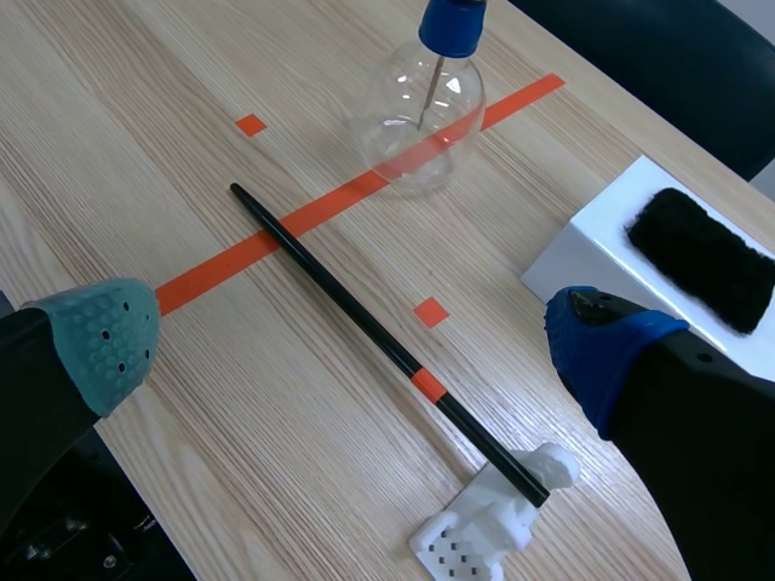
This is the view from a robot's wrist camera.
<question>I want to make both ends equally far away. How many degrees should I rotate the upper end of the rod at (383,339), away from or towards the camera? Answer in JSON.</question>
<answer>{"turn": "towards", "degrees": 20}</answer>
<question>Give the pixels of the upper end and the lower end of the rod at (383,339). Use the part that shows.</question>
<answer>(232,184) and (543,502)</answer>
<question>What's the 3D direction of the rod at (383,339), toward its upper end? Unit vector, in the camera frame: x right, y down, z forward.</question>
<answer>[-0.67, -0.65, 0.35]</answer>
